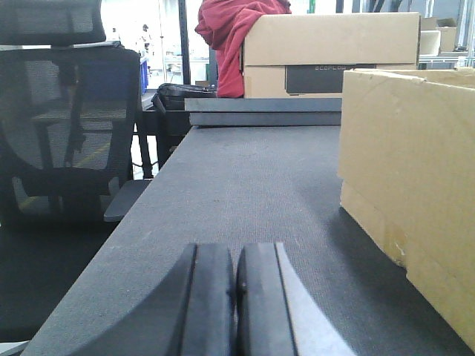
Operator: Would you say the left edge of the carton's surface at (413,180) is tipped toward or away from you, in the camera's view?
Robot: Away from me
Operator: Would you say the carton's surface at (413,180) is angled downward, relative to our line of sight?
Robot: Yep
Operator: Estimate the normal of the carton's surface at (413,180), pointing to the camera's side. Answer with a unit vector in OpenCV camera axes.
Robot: [-0.99, 0.08, -0.07]
